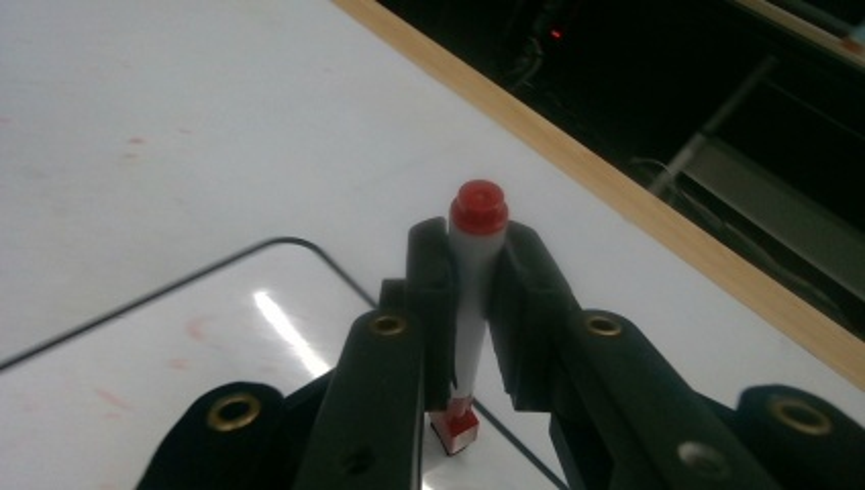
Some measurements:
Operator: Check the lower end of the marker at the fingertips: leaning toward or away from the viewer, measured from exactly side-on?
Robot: Away
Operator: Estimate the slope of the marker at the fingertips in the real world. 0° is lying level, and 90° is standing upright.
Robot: 70 degrees
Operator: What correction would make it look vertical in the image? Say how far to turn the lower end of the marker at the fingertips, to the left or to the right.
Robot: Turn it right by 5 degrees
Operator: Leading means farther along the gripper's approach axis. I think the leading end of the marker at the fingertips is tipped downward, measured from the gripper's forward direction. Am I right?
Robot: Yes
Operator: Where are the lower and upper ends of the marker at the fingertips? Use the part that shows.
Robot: <459, 455> and <481, 180>
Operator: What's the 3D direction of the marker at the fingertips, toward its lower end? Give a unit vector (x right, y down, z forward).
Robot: x=-0.01, y=0.82, z=0.57
